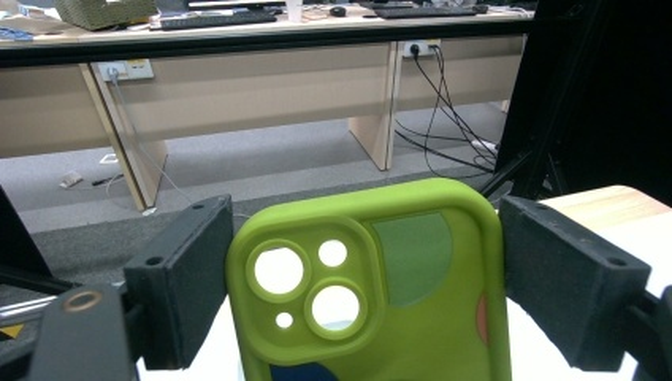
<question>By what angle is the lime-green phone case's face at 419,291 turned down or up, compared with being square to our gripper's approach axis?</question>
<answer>Up by 10 degrees</answer>
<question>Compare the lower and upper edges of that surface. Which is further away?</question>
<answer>The lower edge</answer>
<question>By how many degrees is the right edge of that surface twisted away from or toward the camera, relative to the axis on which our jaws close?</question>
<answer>Away from the camera by 2 degrees</answer>
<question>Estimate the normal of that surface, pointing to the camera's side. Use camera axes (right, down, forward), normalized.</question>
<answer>(0.04, 0.13, -0.99)</answer>
